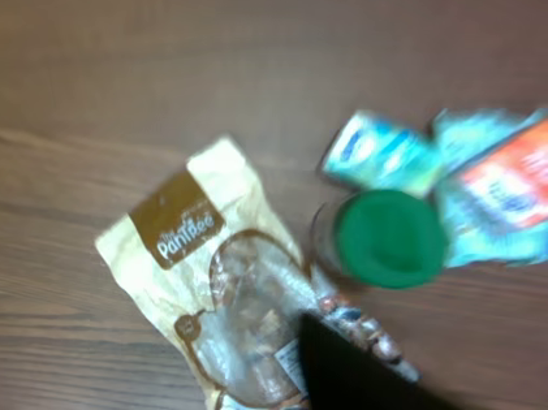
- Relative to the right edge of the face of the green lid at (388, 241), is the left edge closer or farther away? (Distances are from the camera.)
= closer
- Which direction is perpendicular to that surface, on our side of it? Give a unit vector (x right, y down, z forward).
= [0.10, -0.03, -0.99]
